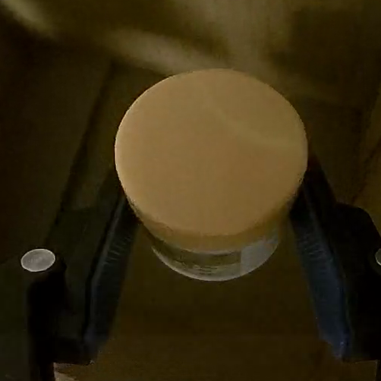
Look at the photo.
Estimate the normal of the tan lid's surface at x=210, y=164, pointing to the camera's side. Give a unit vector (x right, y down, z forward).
x=-0.09, y=-0.32, z=-0.94
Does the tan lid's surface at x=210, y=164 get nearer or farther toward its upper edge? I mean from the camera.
Farther
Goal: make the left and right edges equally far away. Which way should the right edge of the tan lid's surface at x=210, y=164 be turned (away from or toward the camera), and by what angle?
Turn it away from the camera by 4 degrees
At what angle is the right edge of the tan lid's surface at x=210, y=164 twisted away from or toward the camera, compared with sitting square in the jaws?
Toward by 3 degrees
